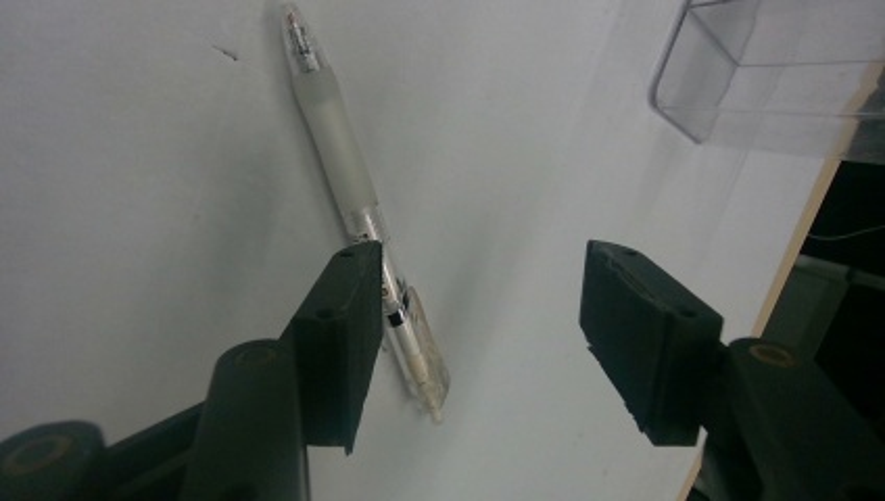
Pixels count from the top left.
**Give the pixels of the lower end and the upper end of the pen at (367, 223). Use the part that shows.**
(441, 421) and (286, 4)

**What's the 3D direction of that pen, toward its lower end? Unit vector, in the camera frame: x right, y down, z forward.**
x=0.25, y=0.85, z=0.47

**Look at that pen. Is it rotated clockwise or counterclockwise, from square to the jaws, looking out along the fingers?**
counterclockwise

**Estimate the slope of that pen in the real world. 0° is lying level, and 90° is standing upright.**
0°

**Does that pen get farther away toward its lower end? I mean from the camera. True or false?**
true

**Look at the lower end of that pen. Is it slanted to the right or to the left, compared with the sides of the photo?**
to the right

